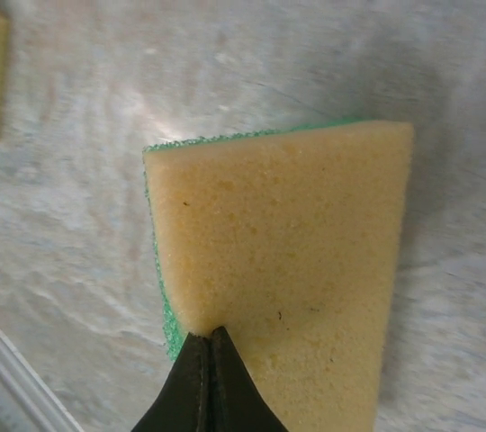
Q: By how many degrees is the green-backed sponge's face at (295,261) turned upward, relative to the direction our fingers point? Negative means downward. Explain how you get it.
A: Normal (right, down, forward): (0.49, 0.28, -0.83)
Fingers: (-0.09, -0.44, 0.90)
Result: 8
